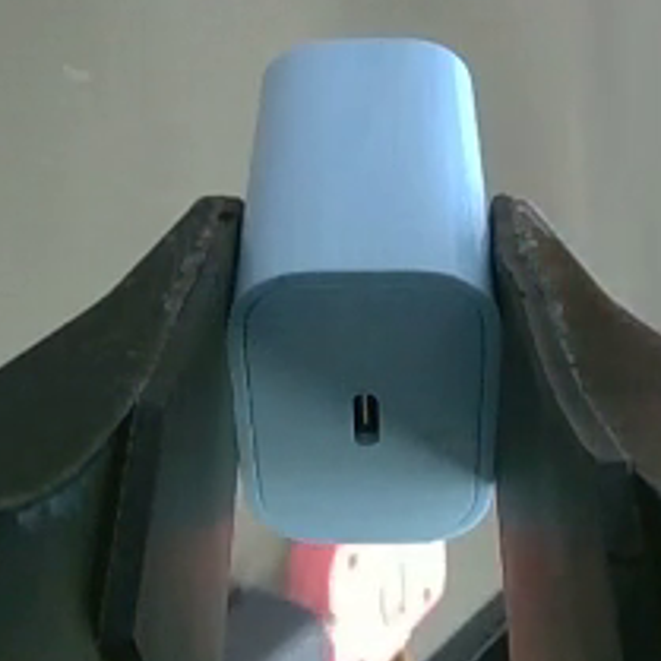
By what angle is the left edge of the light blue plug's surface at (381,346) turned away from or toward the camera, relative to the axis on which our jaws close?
0°

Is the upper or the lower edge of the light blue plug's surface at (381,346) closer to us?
the upper edge

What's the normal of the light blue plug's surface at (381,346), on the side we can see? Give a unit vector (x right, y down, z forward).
x=-0.03, y=0.67, z=-0.74

